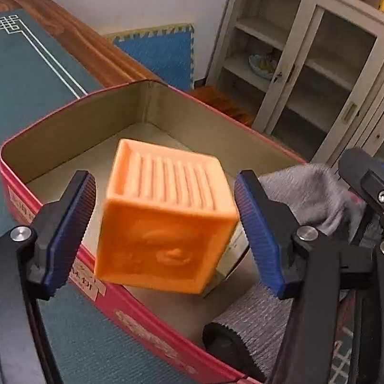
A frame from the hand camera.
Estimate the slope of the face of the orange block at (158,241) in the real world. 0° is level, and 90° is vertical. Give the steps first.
Normal (right, down, forward): (0.12, 0.58, -0.81)
Up: (0.26, -0.60, -0.76)
Result: 73 deg
